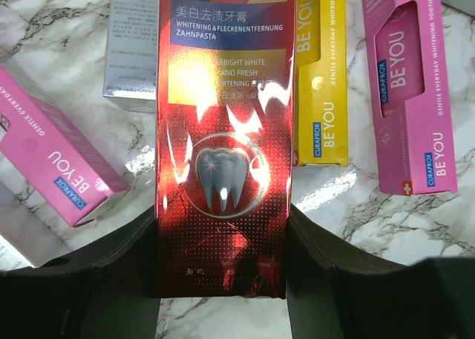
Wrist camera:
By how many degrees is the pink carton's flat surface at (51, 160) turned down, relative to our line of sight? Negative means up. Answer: -2
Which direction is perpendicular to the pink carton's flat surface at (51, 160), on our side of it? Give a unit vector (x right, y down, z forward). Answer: x=0.08, y=-0.01, z=-1.00
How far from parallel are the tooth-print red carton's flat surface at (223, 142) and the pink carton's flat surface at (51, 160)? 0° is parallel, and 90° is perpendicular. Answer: 1°
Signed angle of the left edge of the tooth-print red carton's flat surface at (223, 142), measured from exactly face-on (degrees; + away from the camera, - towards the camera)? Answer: -1
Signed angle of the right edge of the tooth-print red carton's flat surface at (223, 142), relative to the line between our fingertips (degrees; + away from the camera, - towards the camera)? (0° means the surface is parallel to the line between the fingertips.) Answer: 4
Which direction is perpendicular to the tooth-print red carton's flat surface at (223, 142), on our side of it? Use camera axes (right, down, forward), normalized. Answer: x=0.06, y=-0.01, z=-1.00
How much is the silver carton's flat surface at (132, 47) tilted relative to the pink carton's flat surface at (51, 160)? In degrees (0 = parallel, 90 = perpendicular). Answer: 1°
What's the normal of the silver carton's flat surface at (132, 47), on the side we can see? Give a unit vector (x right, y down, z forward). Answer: x=0.09, y=0.00, z=-1.00
